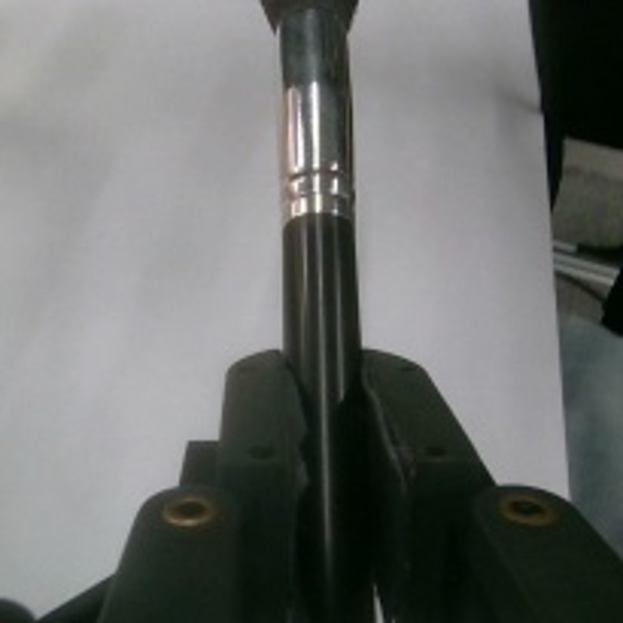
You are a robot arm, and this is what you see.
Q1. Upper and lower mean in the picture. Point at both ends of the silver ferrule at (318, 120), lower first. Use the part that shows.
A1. (322, 219) and (313, 10)

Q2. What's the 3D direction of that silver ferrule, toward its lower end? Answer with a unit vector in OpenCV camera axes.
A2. (0.03, 0.91, -0.42)

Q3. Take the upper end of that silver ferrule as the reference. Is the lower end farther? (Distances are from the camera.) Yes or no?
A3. No

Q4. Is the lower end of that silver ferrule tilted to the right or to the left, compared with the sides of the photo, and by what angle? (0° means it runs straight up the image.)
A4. Right by 2°

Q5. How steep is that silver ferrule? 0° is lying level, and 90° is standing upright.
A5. 16°

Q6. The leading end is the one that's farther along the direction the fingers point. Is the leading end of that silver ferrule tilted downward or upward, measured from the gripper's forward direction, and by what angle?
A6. Up by 52°

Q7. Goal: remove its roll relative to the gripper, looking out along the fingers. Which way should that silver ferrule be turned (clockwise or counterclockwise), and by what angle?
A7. 0°

